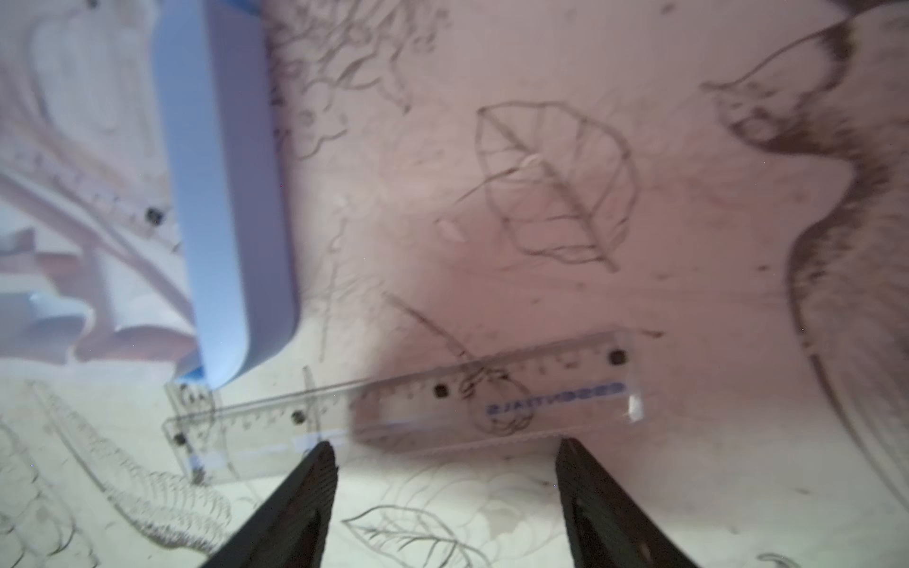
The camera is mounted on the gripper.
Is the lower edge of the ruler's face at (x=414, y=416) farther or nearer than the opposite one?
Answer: farther
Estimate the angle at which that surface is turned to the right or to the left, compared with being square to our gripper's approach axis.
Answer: left by 8°
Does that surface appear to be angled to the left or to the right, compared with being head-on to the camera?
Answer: left
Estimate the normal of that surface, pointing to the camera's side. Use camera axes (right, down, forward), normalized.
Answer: (-0.11, 0.26, -0.96)
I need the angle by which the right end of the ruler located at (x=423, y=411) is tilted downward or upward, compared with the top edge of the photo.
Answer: up by 9°
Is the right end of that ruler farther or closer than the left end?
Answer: closer
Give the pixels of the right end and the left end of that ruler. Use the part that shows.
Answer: (x=644, y=375) and (x=159, y=453)
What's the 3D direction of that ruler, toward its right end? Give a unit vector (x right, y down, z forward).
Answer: (0.96, -0.21, -0.17)
